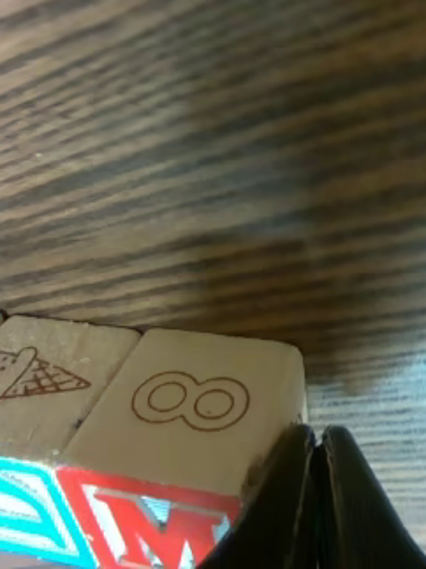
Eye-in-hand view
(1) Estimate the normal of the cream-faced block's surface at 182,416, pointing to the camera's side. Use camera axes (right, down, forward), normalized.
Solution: [-0.16, -0.78, -0.61]
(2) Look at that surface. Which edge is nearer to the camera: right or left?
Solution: the right edge
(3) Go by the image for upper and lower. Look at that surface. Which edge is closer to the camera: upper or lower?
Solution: the lower edge
